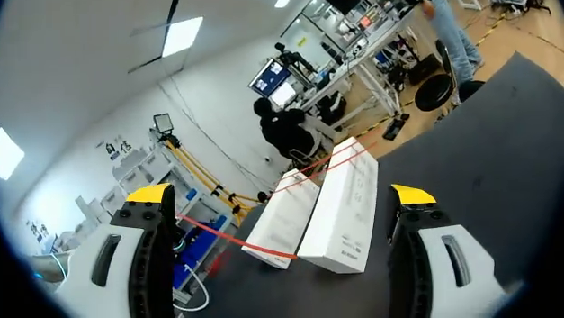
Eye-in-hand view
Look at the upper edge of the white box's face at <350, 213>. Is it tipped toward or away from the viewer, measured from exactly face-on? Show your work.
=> Normal (right, down, forward): x=0.56, y=-0.37, z=-0.74
Result: away from the viewer
